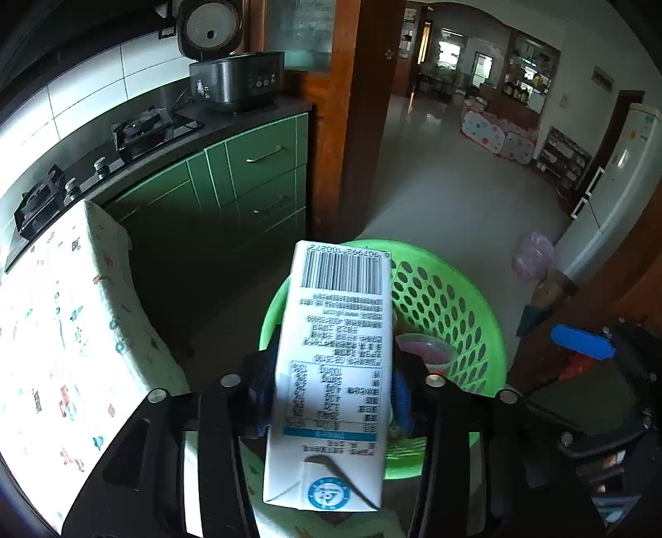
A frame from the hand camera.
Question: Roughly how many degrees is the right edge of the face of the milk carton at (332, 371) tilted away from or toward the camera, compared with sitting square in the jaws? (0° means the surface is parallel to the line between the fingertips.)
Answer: Away by 1°.

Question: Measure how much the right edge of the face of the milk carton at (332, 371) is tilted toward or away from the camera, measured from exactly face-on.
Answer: Away by 1°.

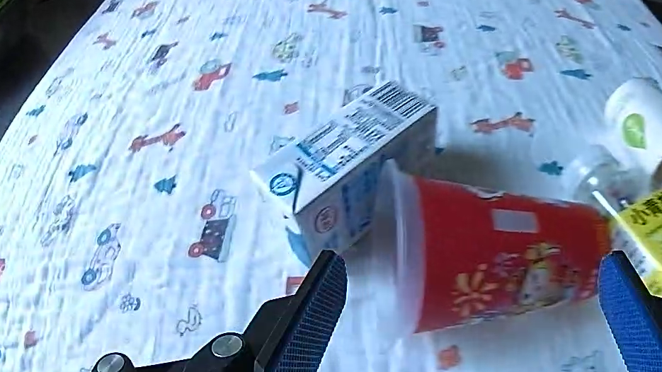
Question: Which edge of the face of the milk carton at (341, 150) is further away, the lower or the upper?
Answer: Upper.

